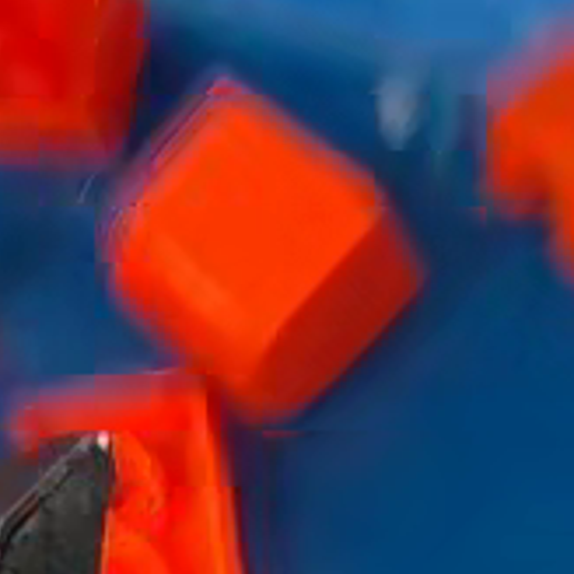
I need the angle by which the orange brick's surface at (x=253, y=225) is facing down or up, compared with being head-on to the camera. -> 23° up
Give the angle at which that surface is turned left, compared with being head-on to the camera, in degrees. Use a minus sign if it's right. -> 13
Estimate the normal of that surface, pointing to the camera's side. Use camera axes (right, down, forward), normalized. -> (-0.19, -0.34, -0.92)
